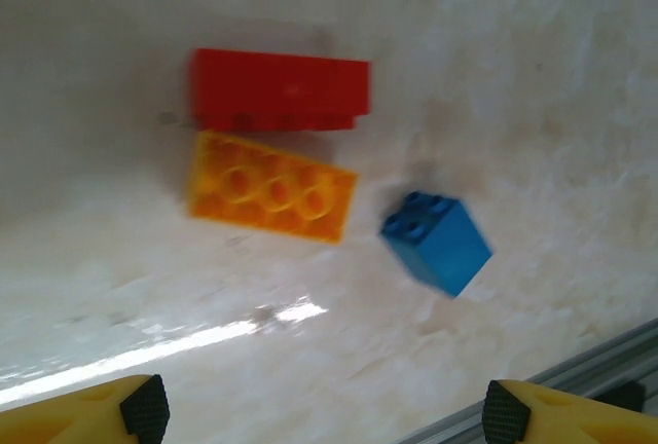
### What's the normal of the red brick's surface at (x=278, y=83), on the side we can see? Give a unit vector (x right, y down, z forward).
(0.43, 0.18, -0.89)

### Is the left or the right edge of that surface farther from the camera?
right

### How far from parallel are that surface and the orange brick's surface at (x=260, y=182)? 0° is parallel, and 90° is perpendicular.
2°

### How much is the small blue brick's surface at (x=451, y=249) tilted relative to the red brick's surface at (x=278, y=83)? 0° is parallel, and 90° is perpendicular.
1°

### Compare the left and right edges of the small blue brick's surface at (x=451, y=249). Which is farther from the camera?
right

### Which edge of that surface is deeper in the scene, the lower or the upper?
lower

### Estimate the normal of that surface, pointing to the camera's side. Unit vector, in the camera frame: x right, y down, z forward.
(0.43, 0.15, -0.89)

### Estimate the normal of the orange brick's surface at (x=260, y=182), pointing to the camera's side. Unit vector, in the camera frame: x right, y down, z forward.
(0.45, 0.19, -0.87)

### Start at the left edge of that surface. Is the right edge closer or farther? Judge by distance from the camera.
farther

